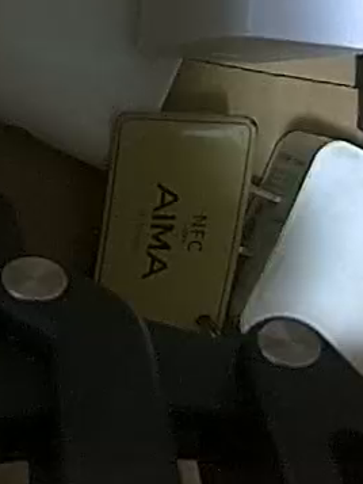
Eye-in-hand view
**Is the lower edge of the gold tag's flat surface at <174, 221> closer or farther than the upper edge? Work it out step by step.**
Normal (right, down, forward): x=0.17, y=0.26, z=-0.95
Result: farther

